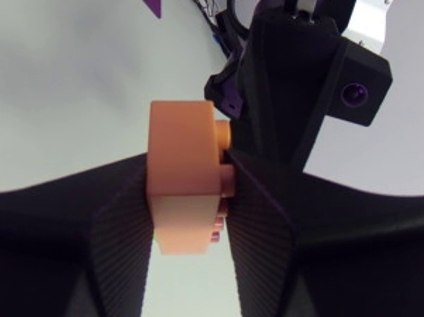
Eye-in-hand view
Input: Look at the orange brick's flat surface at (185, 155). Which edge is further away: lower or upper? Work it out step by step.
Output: Normal (right, down, forward): (0.07, -0.37, -0.92)
Result: The upper edge.
